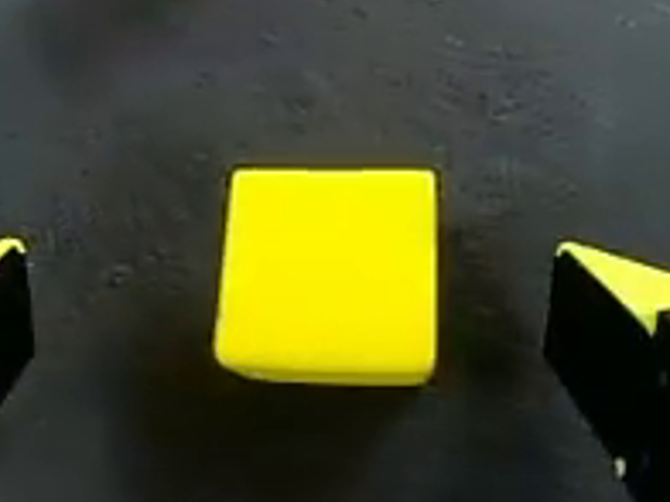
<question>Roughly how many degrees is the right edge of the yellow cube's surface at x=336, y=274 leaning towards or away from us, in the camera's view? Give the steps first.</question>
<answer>Normal (right, down, forward): x=-0.06, y=-0.25, z=-0.97
Result: 3 degrees towards</answer>
